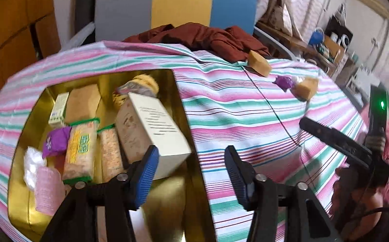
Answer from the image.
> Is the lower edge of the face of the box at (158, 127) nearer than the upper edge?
yes
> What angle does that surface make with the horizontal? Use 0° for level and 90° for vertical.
24 degrees
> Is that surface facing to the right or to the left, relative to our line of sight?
right
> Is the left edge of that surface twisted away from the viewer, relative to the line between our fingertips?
no
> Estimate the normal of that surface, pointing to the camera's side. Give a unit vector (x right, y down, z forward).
(0.47, -0.72, -0.51)
